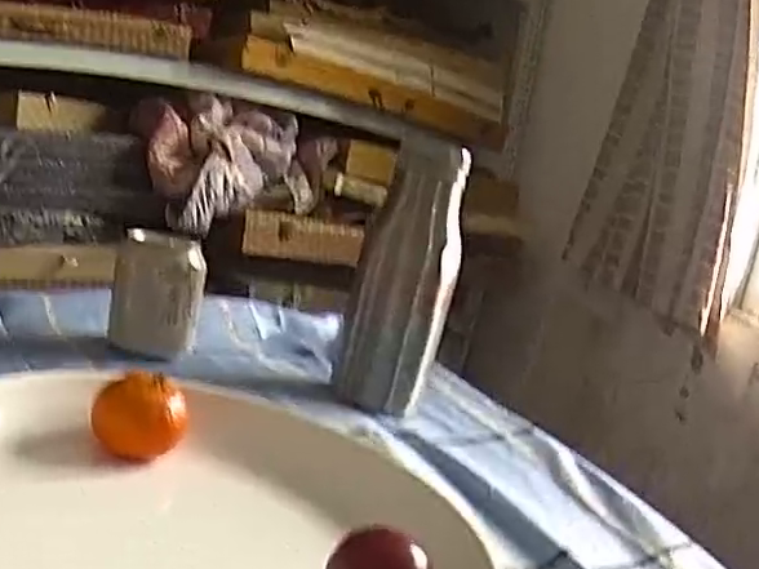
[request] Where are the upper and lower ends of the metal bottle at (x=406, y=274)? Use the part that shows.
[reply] (x=440, y=139) and (x=368, y=411)
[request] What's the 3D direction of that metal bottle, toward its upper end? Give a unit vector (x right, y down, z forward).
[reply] [0.27, -0.96, -0.06]
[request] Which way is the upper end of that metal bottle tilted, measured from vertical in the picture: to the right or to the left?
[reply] right
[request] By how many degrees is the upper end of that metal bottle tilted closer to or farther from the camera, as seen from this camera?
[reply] 2 degrees closer
